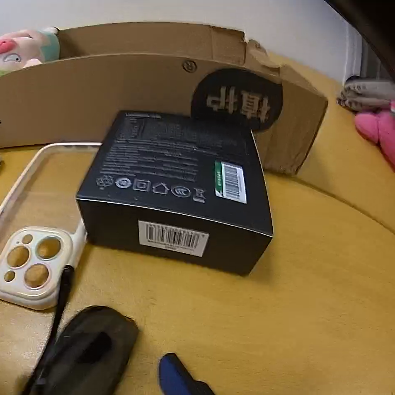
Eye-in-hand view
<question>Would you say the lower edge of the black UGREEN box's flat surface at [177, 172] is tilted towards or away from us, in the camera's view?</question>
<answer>towards us</answer>
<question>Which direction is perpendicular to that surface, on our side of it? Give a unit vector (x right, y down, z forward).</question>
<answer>[0.15, -0.69, -0.71]</answer>
